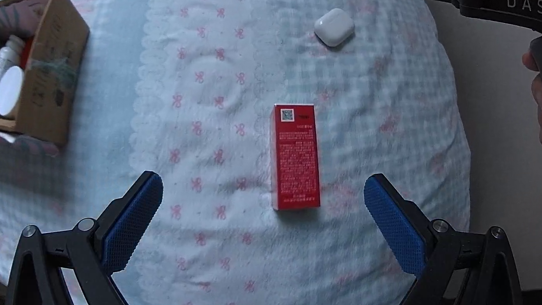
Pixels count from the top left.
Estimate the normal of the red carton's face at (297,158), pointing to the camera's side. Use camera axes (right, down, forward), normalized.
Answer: (0.14, -0.14, -0.98)
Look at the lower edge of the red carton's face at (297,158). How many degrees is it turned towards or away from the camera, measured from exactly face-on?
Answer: Towards by 7°
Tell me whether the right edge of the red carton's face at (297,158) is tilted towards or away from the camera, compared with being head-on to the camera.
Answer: Away
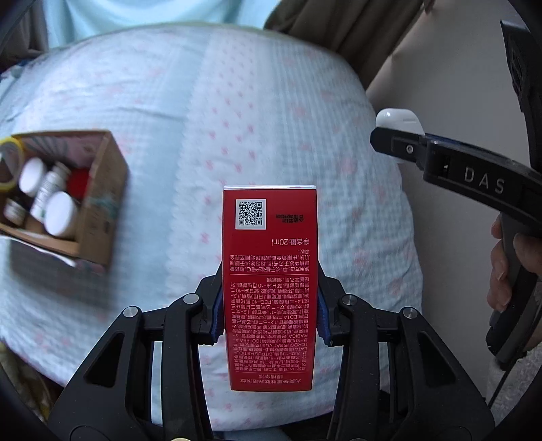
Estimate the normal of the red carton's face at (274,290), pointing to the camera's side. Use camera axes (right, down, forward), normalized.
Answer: (0.01, -0.09, -1.00)
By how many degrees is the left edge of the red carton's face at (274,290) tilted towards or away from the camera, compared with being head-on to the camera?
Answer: Towards by 2°
